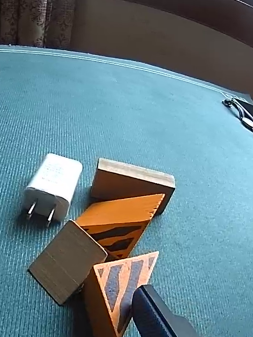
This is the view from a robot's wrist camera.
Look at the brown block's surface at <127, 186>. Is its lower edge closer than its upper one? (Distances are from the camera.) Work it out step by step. Normal (right, down, forward): x=0.03, y=0.55, z=-0.84
Result: No
